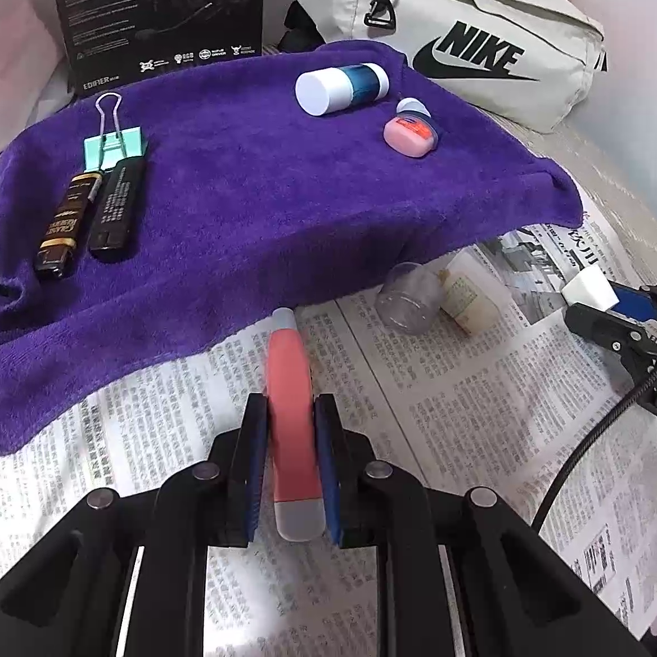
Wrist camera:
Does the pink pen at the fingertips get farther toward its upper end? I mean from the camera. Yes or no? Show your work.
Ends: upper x=281, y=309; lower x=301, y=541
Axis, lower to upper (right, down, forward): (-0.14, -0.89, 0.44)
Result: yes
